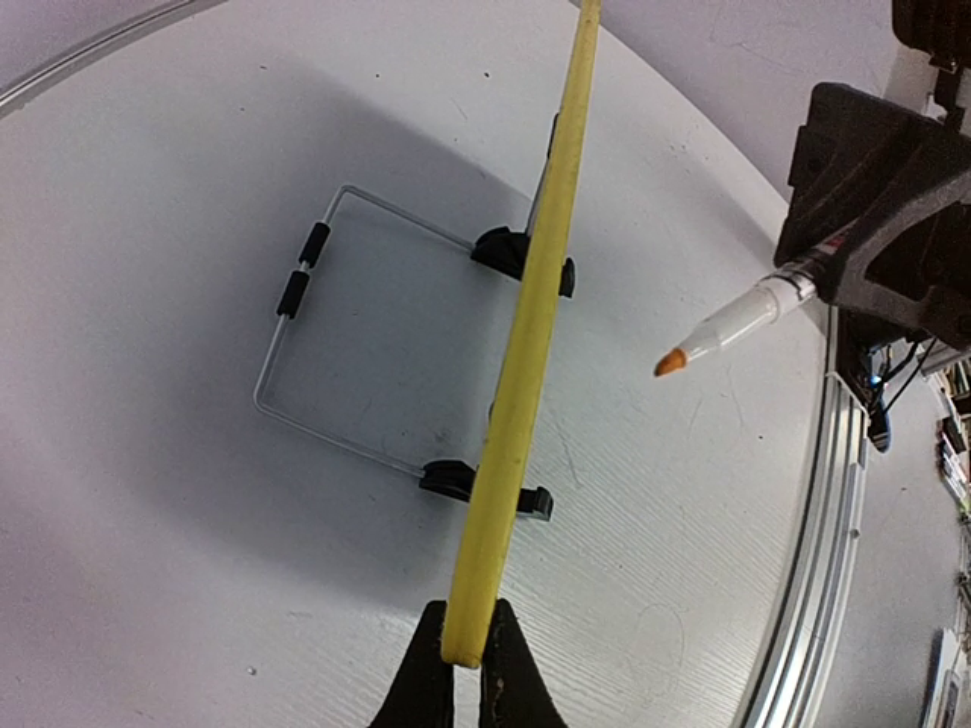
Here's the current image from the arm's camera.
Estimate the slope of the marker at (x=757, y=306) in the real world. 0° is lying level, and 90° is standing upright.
19°

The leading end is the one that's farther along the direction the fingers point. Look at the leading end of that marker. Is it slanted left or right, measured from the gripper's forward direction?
right

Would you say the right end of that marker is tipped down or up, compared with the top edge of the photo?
up

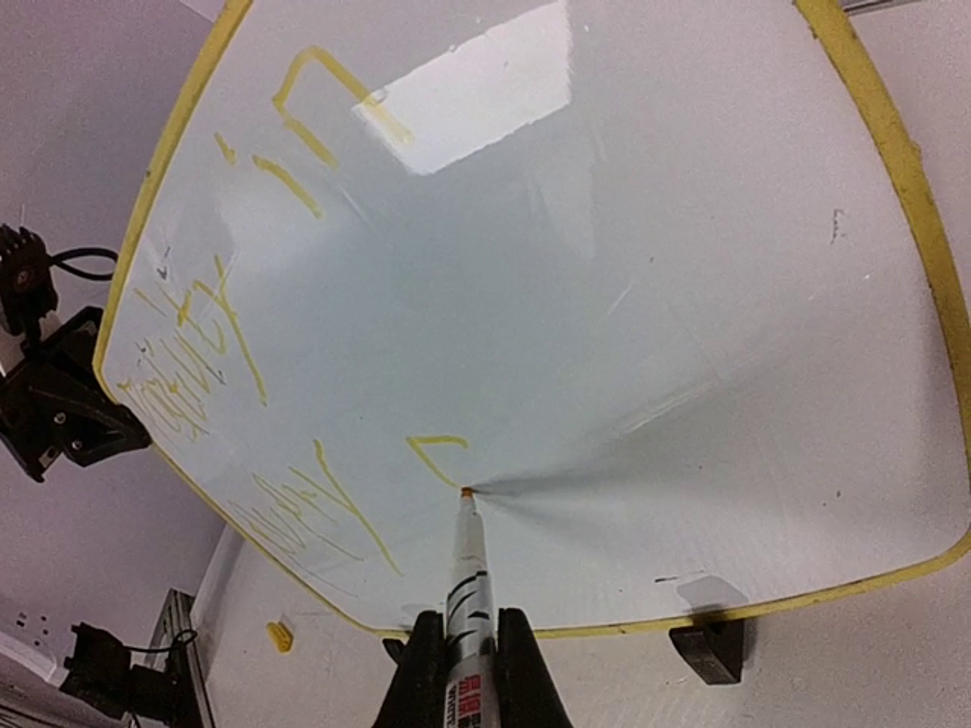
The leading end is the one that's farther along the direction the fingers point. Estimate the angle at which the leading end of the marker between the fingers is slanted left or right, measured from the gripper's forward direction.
0°

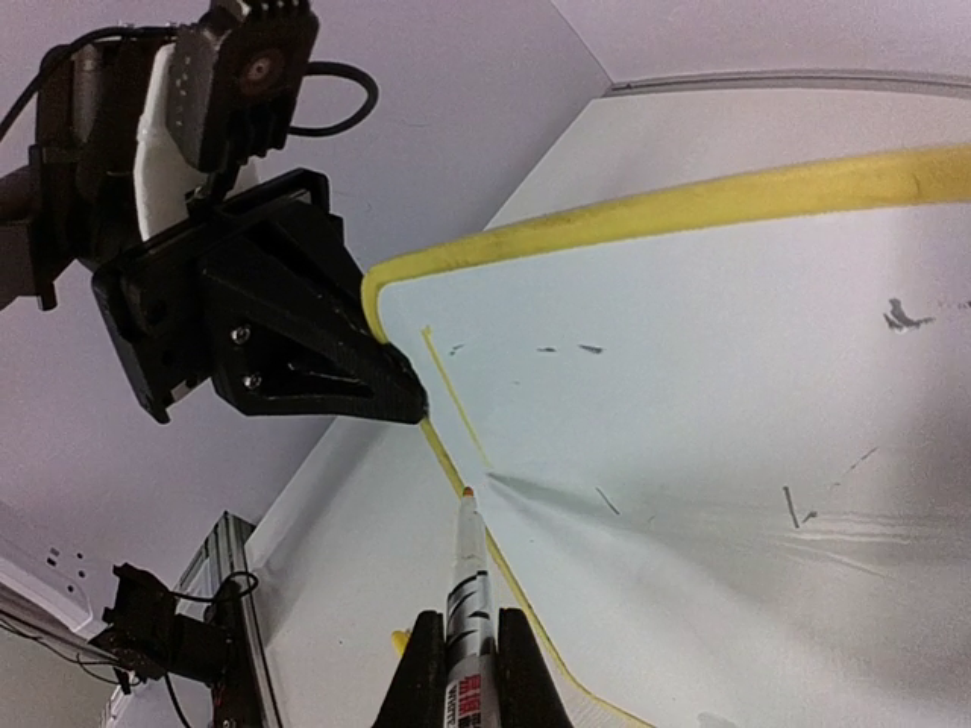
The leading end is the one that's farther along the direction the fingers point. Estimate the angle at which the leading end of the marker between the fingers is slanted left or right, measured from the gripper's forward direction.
0°

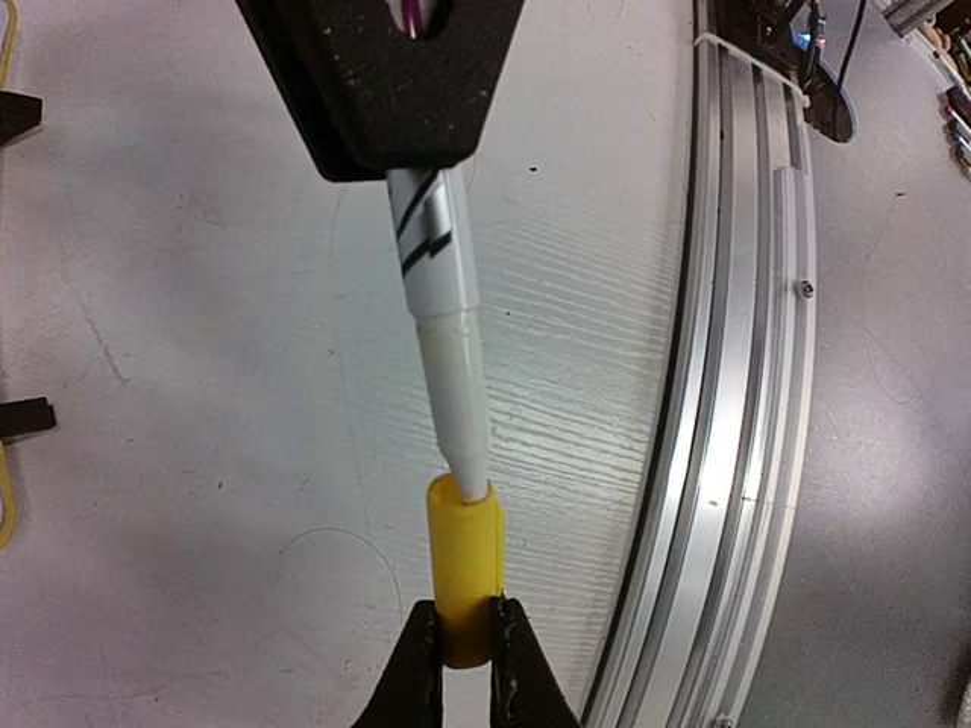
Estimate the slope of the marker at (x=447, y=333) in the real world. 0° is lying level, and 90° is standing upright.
24°

